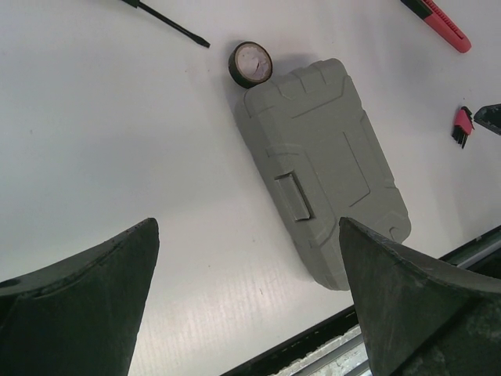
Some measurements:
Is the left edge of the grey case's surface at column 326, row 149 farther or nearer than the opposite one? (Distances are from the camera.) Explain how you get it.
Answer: Normal (right, down, forward): [0.43, -0.11, -0.90]
Result: nearer
